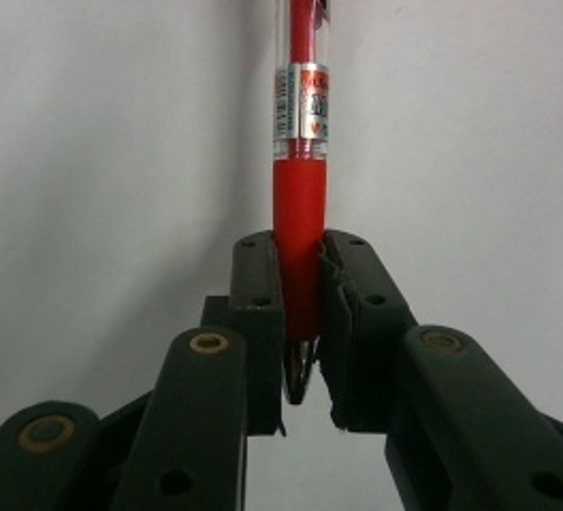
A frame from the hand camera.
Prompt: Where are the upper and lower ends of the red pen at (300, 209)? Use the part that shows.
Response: (299, 0) and (300, 403)

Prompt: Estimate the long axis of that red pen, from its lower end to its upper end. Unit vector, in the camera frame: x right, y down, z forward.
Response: [-0.01, -0.99, -0.11]

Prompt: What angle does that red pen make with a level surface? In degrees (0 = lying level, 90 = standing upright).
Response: 4 degrees

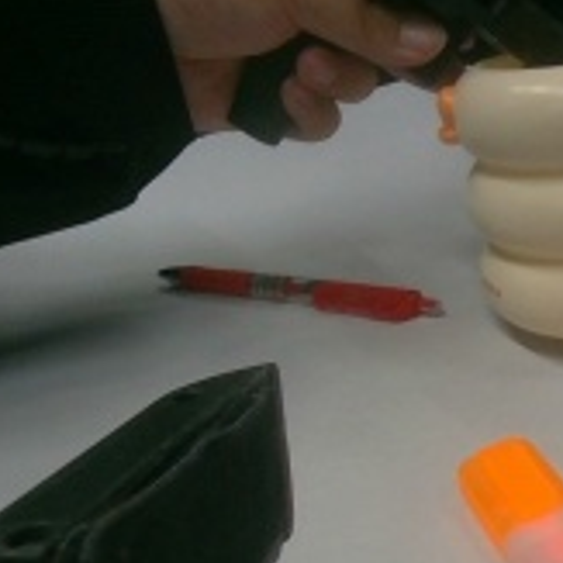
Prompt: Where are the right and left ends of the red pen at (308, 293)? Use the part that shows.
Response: (440, 309) and (160, 274)

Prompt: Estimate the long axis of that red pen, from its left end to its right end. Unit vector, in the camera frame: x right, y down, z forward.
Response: [0.78, 0.09, -0.62]

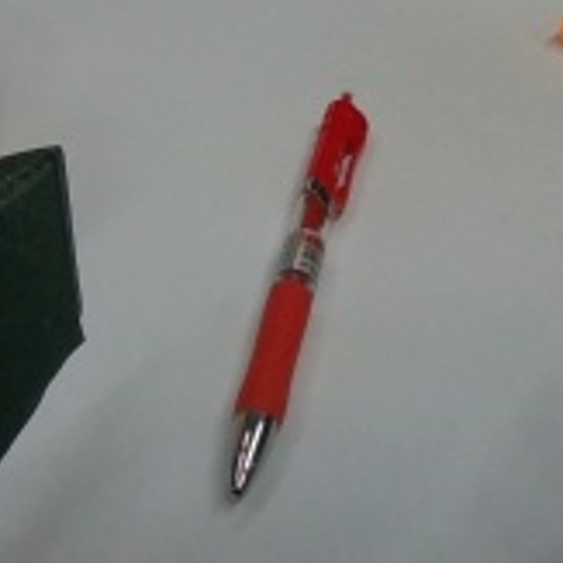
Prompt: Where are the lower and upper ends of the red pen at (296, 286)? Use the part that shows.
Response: (232, 494) and (353, 97)

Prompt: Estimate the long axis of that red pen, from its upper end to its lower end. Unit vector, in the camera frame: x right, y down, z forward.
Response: [-0.23, 0.72, -0.66]

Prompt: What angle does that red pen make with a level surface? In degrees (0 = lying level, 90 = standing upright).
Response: 1 degree

